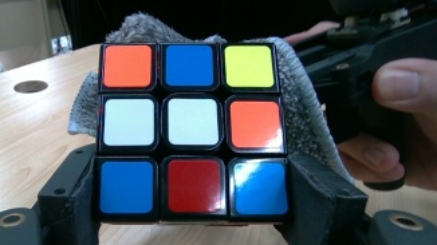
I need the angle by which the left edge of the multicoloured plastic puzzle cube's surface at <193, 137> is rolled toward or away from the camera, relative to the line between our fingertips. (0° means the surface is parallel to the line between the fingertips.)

1 deg away from the camera

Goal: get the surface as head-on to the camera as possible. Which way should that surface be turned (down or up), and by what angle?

turn it 18 deg down

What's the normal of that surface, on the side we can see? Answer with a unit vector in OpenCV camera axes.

x=0.18, y=-0.35, z=-0.92

